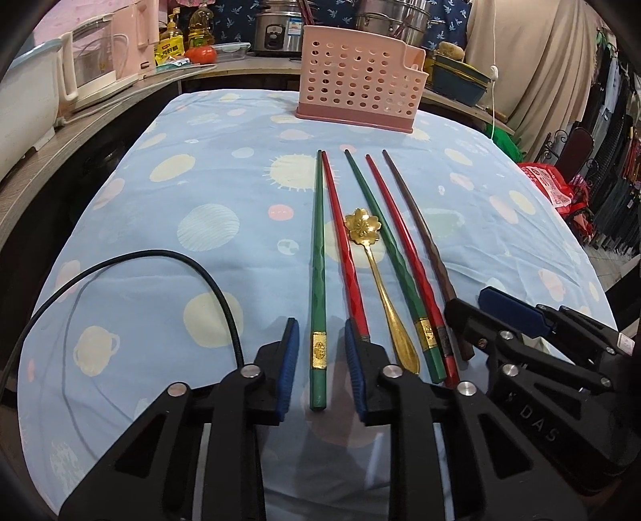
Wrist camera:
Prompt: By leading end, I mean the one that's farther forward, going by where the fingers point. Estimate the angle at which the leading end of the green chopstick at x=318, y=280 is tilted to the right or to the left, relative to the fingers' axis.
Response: 0°

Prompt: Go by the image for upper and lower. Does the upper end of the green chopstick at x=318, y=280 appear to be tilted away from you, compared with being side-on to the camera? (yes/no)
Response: yes

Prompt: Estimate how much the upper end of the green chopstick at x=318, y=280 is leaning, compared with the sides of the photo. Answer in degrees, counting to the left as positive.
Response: 0

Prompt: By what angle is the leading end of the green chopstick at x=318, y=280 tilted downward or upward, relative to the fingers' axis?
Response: upward by 36°

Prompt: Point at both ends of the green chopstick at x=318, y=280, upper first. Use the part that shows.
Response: x=319, y=150 and x=318, y=410

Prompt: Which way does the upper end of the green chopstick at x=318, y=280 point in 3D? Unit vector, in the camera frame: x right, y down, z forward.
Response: x=0.00, y=-0.78, z=0.63

